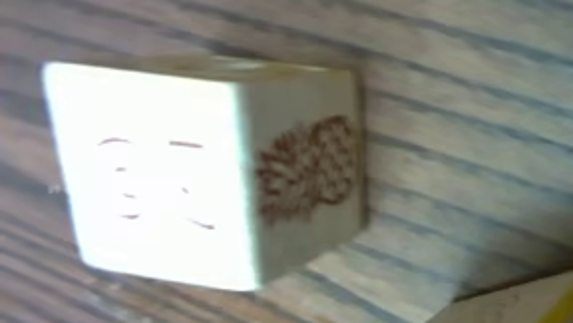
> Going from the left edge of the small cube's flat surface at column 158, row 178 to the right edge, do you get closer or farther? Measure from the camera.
closer
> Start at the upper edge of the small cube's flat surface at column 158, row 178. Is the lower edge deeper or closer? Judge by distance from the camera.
deeper
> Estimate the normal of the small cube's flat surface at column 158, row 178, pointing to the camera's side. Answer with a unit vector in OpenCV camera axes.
(-0.55, 0.19, -0.81)
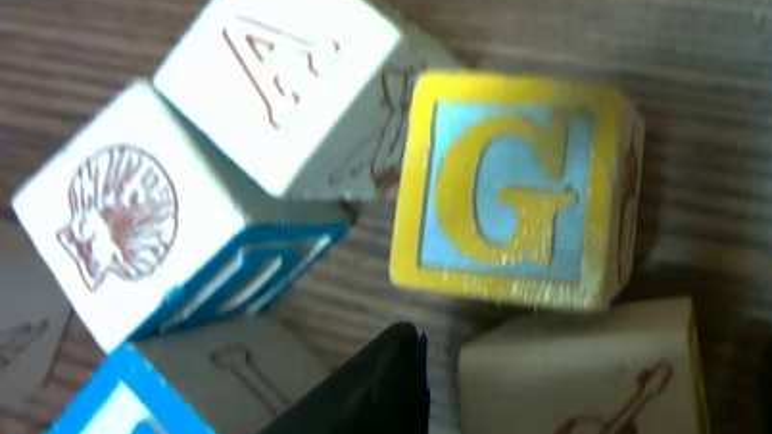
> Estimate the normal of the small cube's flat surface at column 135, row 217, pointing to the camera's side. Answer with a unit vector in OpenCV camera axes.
(-0.47, 0.00, -0.88)
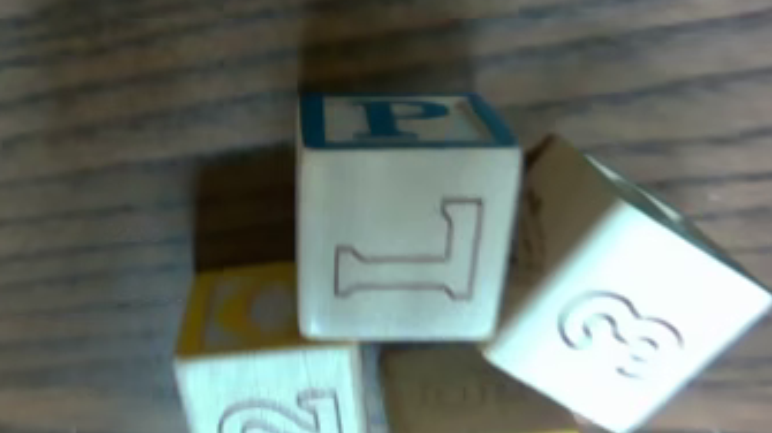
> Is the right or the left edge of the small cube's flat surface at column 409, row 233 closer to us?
left
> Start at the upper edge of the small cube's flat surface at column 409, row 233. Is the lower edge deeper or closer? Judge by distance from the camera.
deeper
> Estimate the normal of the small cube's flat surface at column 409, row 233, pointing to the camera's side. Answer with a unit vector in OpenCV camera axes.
(0.12, 0.39, -0.91)
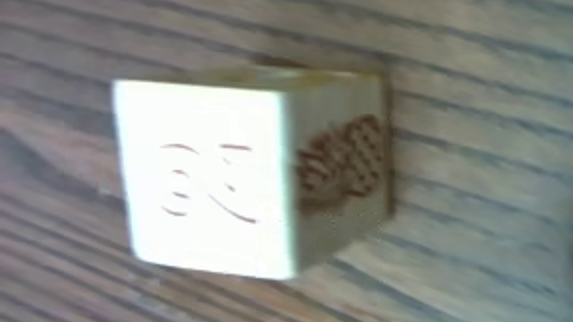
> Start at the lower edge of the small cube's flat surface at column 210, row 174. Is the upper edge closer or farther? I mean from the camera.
closer
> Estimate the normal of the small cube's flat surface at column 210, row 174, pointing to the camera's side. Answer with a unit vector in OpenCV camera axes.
(-0.57, 0.20, -0.80)
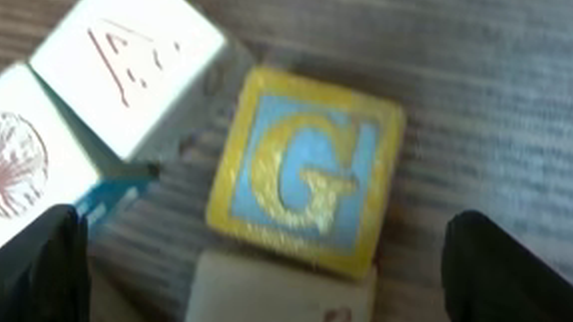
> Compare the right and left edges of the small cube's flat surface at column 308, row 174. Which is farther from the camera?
left
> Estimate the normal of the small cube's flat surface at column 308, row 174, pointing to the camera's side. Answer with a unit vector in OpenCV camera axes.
(-0.18, 0.01, -0.98)
